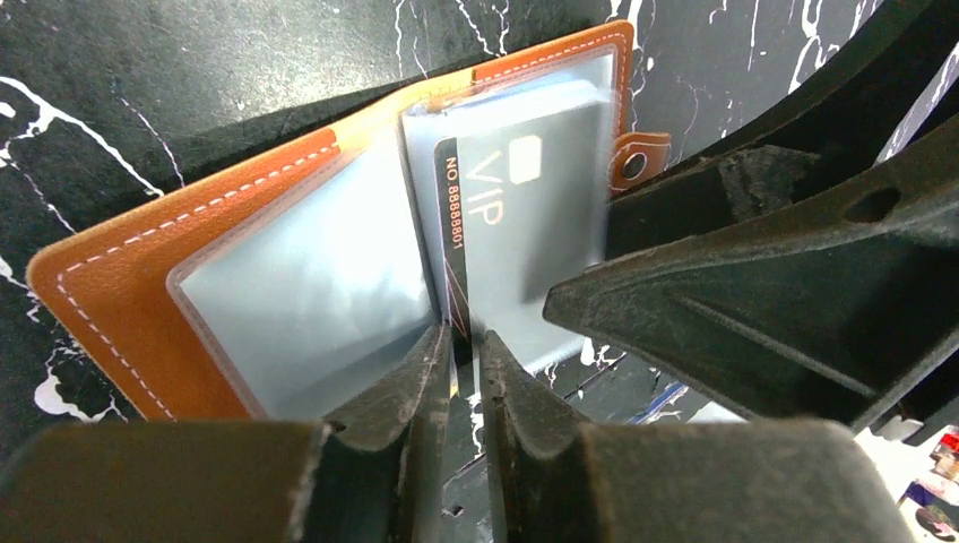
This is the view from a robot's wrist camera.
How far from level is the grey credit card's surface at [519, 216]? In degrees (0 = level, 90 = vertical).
3 degrees
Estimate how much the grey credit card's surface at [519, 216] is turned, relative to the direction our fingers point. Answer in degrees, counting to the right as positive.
35
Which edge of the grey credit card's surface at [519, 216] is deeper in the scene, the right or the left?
The right edge
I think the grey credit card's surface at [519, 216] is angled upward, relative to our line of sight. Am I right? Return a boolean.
False
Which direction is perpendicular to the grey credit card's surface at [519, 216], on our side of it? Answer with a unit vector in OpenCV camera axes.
[0.57, 0.41, -0.72]
